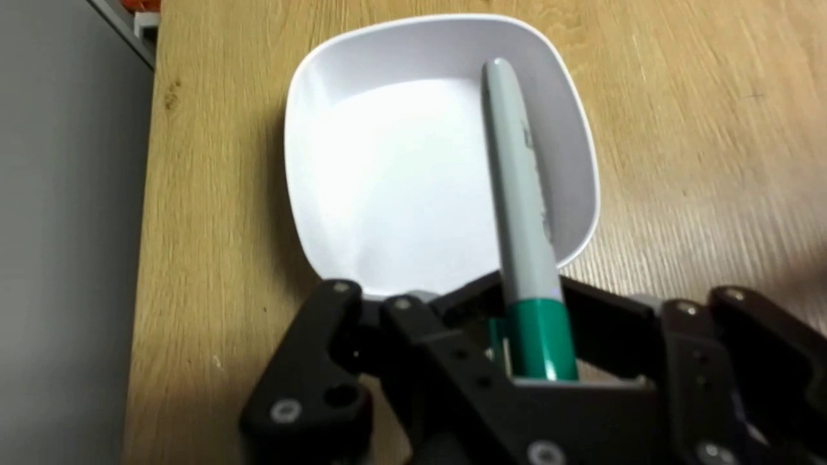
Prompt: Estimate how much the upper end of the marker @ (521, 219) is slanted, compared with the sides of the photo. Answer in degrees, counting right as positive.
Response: -8

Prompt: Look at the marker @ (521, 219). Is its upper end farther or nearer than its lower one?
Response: farther

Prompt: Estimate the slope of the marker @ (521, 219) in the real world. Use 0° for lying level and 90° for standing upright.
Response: 13 degrees

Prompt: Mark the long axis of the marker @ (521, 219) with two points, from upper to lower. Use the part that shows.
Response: (500, 57) and (543, 382)

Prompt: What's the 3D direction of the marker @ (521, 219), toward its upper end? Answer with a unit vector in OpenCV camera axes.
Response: (0.00, -0.87, 0.50)

